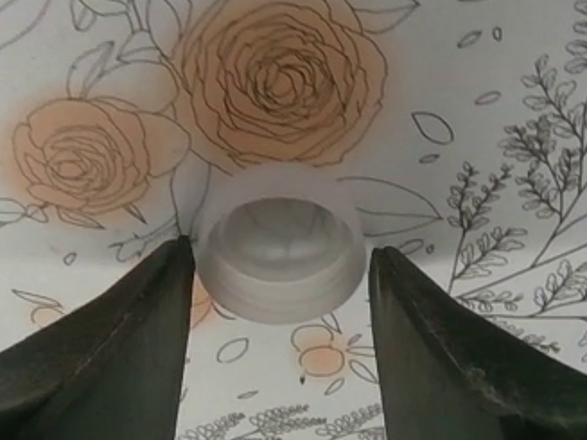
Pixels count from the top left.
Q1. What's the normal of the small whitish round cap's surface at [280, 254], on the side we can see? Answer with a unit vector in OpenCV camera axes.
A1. x=0.04, y=0.26, z=-0.96

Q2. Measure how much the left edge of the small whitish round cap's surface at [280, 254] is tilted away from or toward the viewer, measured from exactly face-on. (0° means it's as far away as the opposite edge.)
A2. 1 degree toward

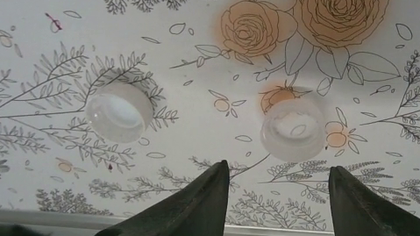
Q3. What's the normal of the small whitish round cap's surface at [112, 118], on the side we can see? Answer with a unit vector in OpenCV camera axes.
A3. x=-0.29, y=0.43, z=-0.85

